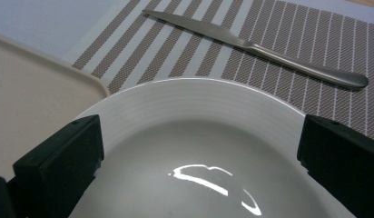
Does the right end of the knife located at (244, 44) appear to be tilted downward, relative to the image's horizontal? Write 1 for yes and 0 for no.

1

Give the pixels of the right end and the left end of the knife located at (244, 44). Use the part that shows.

(363, 89) and (143, 6)

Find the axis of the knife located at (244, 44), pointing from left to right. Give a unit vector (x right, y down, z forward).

[0.88, 0.43, -0.20]

